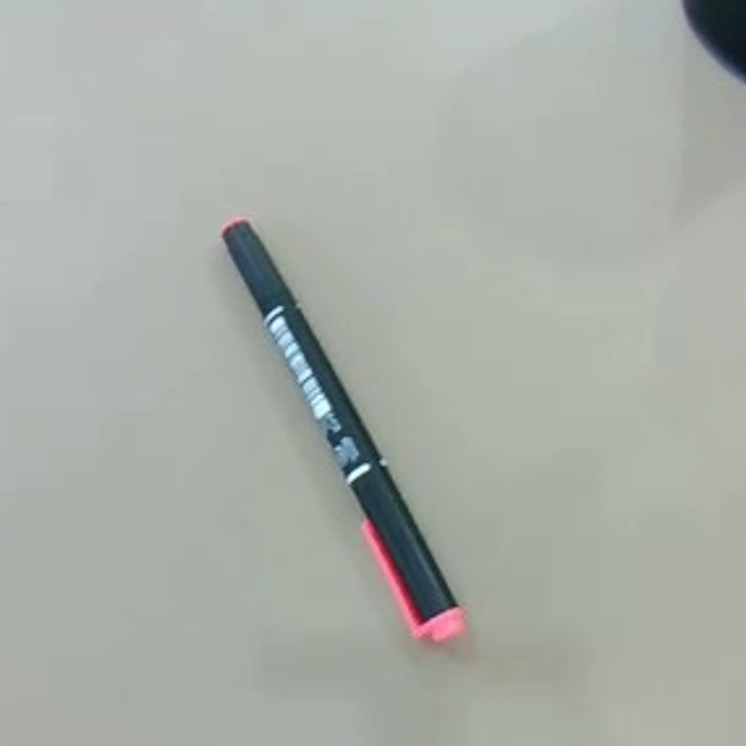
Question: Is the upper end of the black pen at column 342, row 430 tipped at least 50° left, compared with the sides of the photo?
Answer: no

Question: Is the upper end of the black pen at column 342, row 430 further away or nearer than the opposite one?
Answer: further away

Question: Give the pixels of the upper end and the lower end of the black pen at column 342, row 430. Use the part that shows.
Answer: column 233, row 221 and column 445, row 641

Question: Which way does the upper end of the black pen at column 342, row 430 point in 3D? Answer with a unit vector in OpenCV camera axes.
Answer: x=-0.44, y=-0.83, z=0.34

